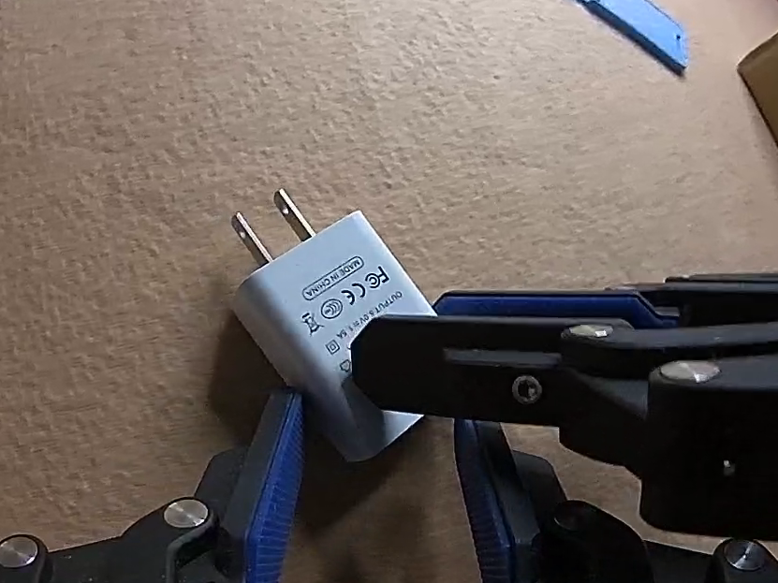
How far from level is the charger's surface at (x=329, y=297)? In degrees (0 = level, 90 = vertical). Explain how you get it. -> Normal (right, down, forward): (0.37, -0.24, -0.90)
Up: (0.37, -0.28, -0.89)
Result: 3 degrees.
